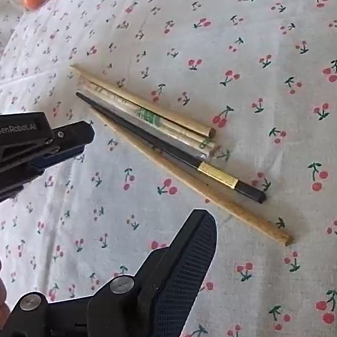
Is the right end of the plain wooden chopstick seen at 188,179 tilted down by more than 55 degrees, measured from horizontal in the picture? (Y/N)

N

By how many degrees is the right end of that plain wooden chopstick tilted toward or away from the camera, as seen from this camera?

Toward the camera by 44 degrees

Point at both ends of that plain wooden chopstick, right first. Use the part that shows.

292,242 and 90,108

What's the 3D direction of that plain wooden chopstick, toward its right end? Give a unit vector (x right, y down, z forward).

[0.62, 0.41, -0.67]

